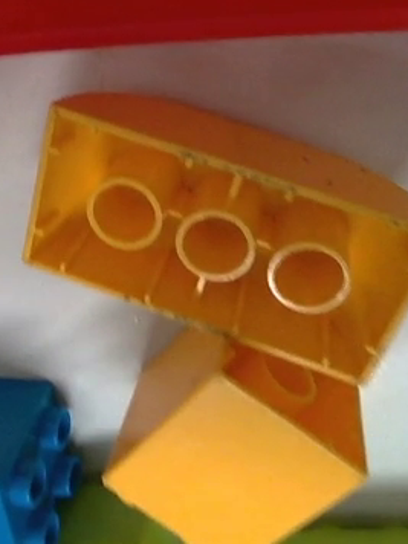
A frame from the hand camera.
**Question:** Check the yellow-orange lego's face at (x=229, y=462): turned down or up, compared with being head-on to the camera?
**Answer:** Down

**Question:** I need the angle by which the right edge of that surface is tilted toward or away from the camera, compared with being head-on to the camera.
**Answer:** Toward by 12 degrees

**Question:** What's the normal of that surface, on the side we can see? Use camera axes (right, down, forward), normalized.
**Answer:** [-0.16, 0.51, -0.84]

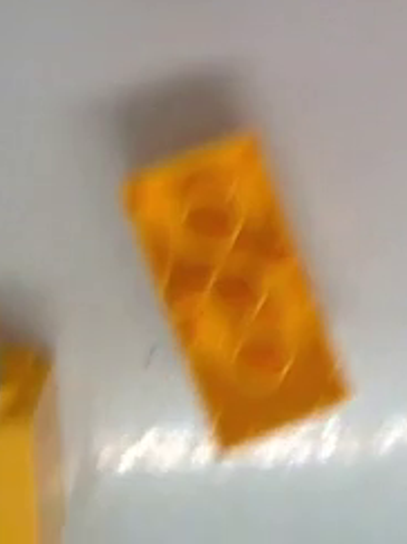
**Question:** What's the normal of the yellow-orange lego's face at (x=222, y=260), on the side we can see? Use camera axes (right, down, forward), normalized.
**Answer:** [0.00, 0.29, -0.96]

